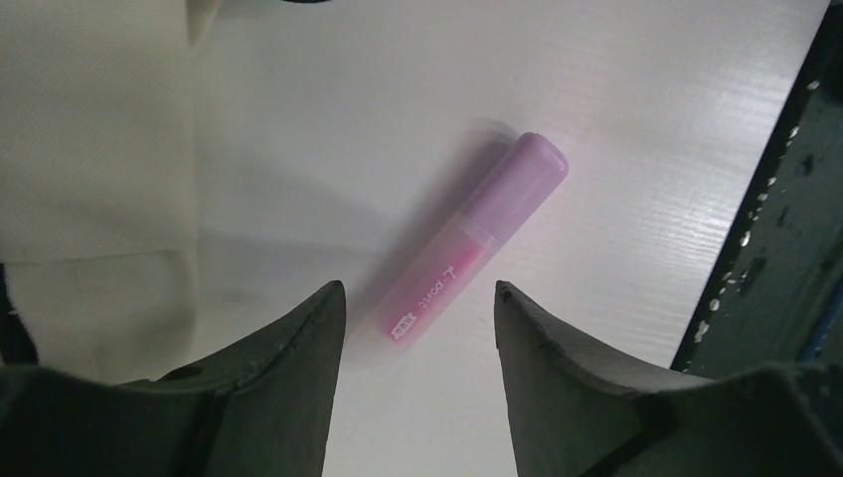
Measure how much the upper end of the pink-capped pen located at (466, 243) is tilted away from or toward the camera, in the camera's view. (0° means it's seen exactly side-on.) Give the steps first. Ends: upper (552, 144); lower (383, 338)
Axis, lower to upper (right, down, forward): x=0.62, y=-0.75, z=-0.24
Result: 11 degrees toward the camera
